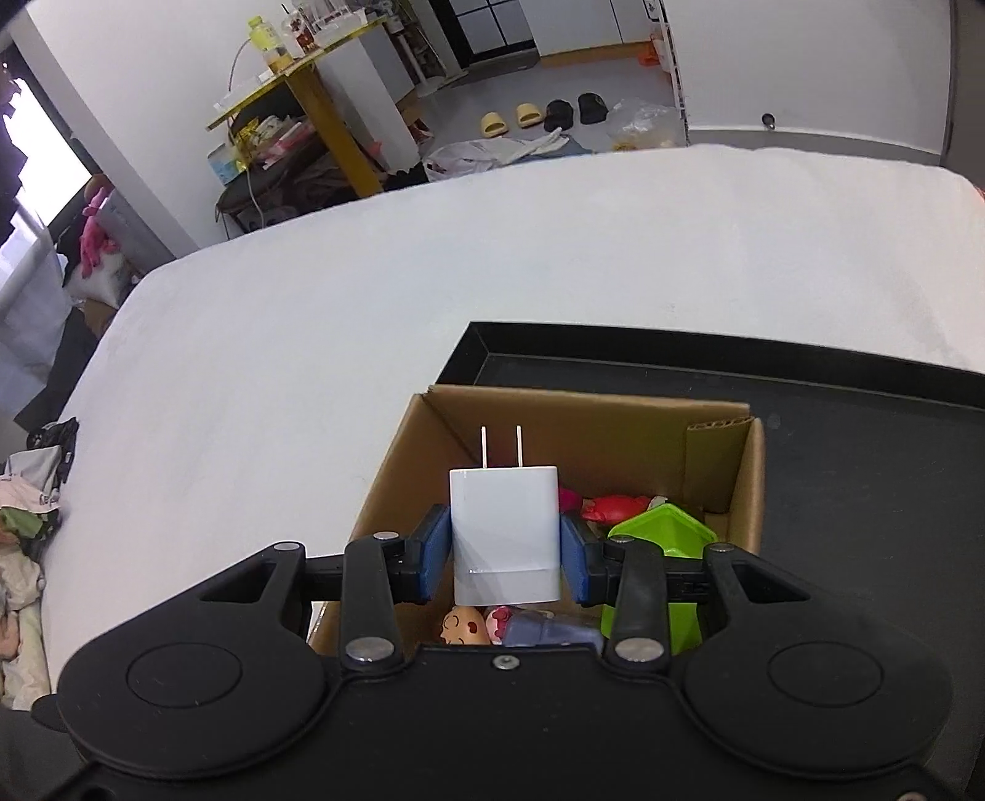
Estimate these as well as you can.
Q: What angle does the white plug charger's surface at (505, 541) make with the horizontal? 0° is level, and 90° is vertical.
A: 33°
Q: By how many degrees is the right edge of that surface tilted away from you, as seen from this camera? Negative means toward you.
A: -1
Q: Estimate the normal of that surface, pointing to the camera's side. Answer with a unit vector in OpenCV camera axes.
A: [-0.04, -0.14, -0.99]
